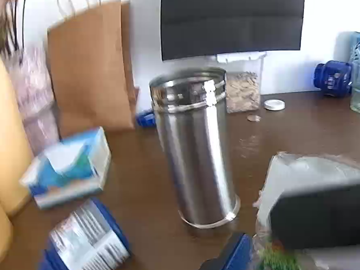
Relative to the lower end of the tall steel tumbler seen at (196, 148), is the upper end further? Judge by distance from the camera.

no

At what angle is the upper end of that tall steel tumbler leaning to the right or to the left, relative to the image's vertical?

10 degrees to the left

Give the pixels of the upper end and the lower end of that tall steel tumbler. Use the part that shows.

(185, 68) and (214, 227)

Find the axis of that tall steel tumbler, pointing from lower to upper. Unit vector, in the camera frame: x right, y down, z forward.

x=-0.20, y=-0.90, z=-0.38

